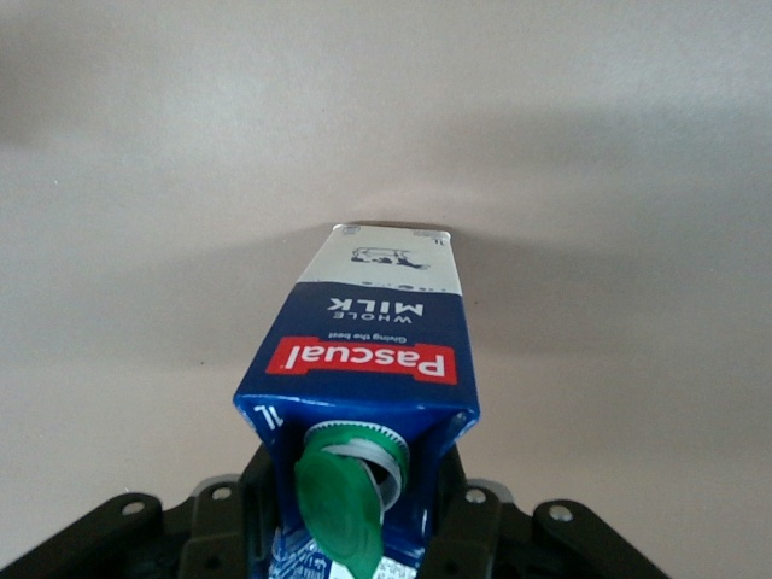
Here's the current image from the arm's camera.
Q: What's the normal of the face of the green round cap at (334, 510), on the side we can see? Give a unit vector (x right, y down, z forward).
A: x=-0.53, y=0.12, z=-0.84
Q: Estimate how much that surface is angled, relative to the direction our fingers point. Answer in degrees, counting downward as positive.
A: 3
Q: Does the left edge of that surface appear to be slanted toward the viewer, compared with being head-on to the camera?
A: no
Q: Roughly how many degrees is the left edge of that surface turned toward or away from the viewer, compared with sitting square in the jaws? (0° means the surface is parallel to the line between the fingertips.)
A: away by 31°
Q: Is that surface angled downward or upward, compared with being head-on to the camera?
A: down
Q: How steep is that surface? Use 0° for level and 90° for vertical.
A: 31°
